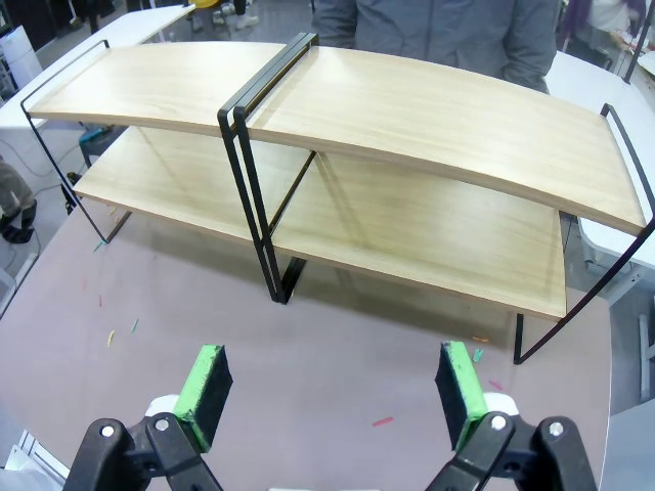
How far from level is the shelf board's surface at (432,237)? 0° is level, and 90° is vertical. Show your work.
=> Normal (right, down, forward): (-0.03, -0.60, -0.80)
Up: (-0.03, -0.59, -0.81)
Result: 1°
